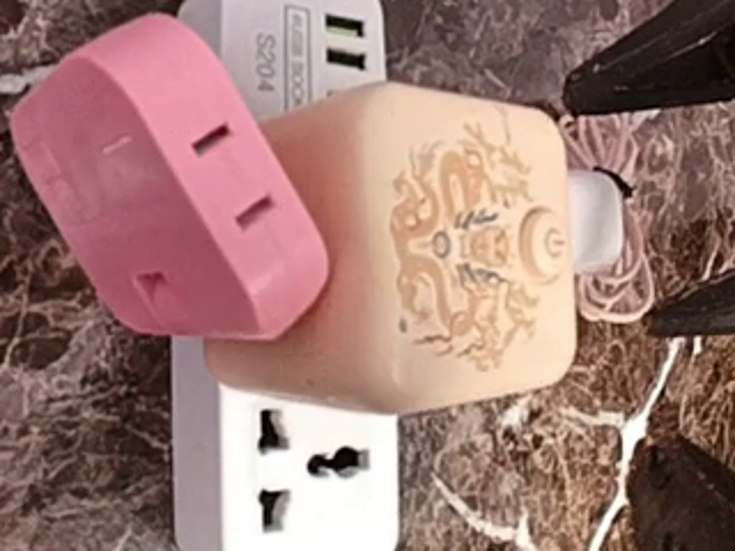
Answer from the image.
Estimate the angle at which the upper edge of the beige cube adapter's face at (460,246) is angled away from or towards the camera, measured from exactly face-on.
away by 6 degrees
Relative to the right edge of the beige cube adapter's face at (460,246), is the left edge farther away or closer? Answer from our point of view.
closer
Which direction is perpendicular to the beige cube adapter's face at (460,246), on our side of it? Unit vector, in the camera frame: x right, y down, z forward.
[0.63, -0.03, -0.78]
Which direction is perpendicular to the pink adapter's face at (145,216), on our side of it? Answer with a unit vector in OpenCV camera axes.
[-0.62, 0.57, -0.54]
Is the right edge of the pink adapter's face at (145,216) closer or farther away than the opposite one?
closer
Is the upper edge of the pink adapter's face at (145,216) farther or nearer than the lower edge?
nearer
